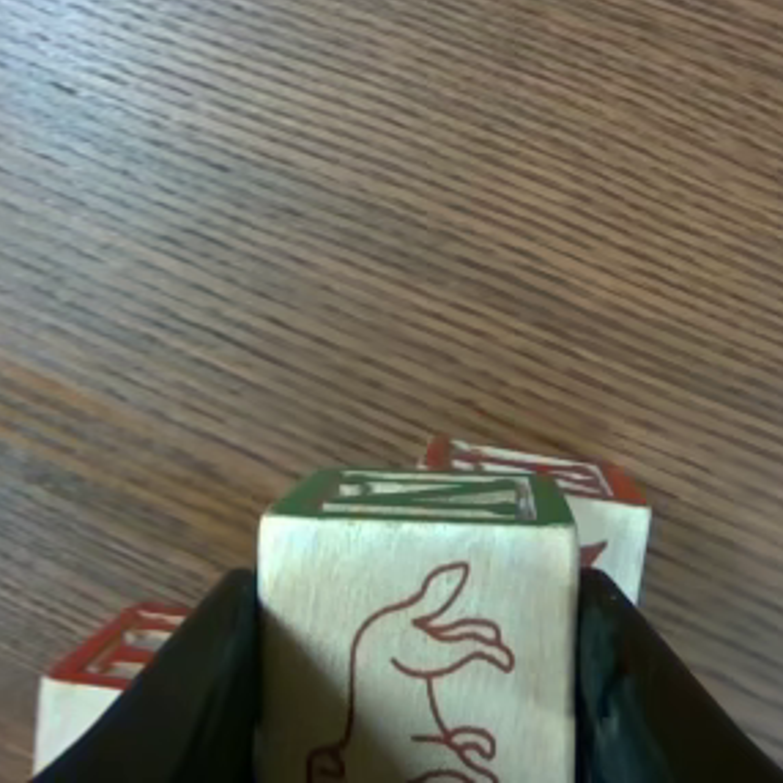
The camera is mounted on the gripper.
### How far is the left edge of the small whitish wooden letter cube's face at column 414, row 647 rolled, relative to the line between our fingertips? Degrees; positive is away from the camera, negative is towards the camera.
5

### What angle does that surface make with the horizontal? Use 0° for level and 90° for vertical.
2 deg

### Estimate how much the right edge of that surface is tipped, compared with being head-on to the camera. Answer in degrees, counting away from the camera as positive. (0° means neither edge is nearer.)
-6

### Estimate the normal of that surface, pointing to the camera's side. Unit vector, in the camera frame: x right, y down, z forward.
(-0.12, 0.06, -0.99)

